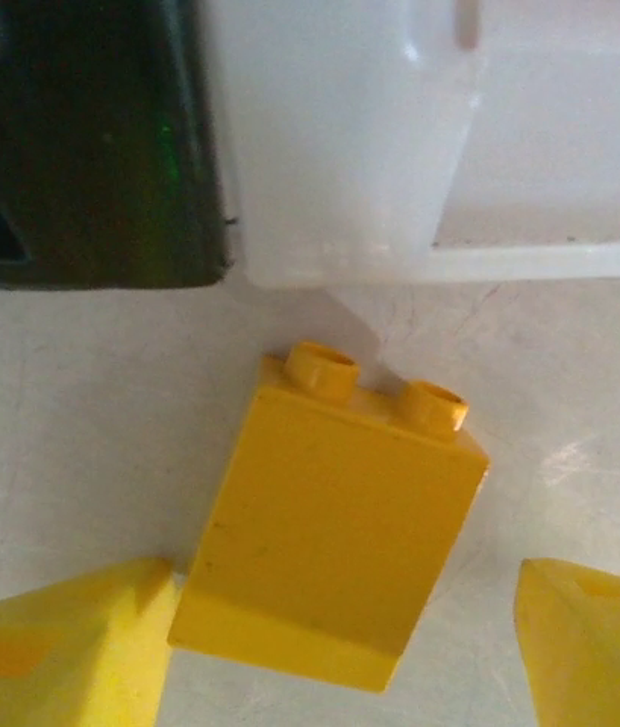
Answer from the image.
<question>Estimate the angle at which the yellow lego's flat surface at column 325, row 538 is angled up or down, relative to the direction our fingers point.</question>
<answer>10 degrees up</answer>
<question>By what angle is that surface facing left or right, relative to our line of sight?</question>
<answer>6 degrees right</answer>
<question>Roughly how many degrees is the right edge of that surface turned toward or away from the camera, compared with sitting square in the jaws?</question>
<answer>6 degrees away</answer>
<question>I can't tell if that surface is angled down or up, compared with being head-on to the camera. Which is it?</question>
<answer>Down</answer>
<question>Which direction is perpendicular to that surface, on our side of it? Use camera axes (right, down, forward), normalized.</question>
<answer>[0.06, 0.27, -0.96]</answer>
